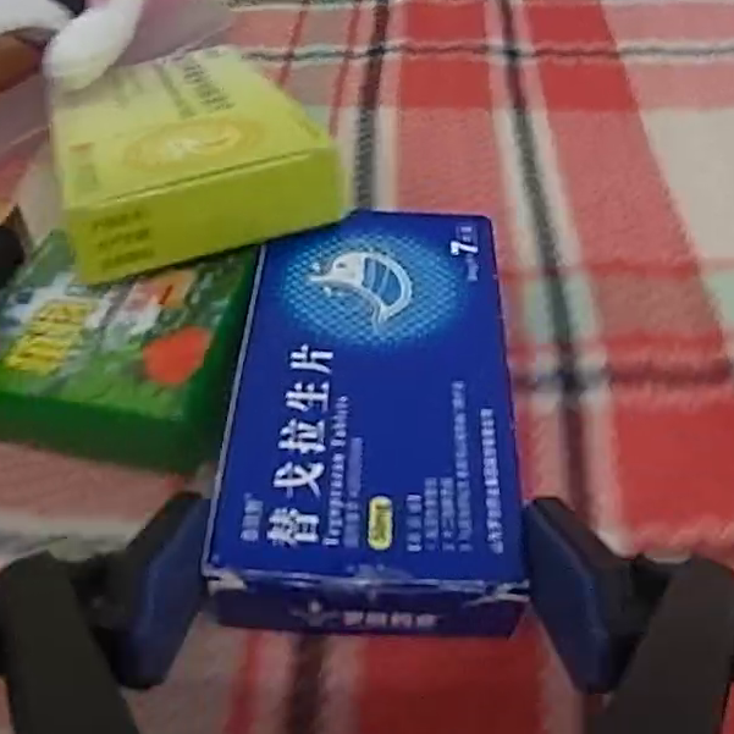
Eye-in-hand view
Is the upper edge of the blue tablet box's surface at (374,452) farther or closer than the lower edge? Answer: Farther
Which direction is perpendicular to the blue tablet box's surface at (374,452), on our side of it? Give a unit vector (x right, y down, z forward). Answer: (0.01, -0.71, -0.70)
